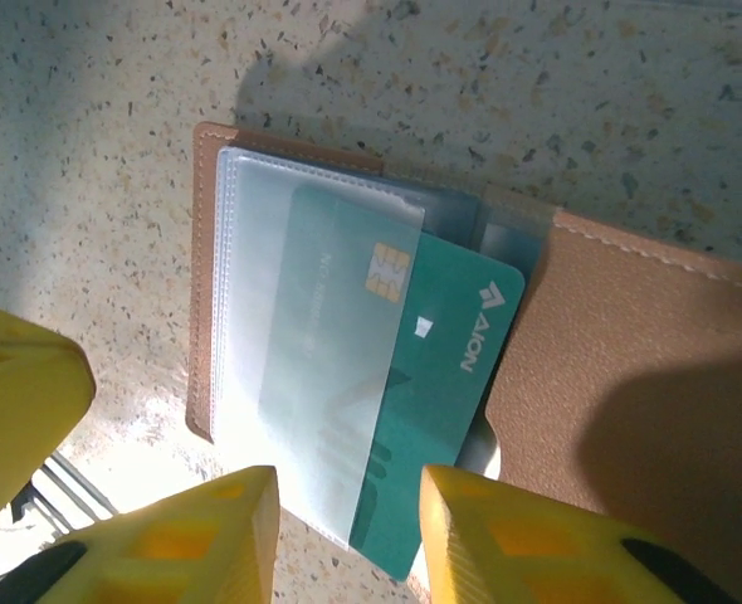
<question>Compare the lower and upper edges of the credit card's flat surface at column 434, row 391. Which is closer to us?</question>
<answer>upper</answer>
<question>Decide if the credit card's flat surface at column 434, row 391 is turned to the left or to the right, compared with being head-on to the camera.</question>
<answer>left</answer>
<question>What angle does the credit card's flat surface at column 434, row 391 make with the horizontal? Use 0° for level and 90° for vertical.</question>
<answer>1 degree</answer>
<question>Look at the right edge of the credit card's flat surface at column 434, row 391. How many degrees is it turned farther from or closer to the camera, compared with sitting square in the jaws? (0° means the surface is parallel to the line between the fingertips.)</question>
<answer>closer by 33 degrees</answer>
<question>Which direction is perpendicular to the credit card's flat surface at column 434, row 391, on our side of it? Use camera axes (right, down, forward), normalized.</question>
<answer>x=-0.49, y=0.26, z=-0.83</answer>
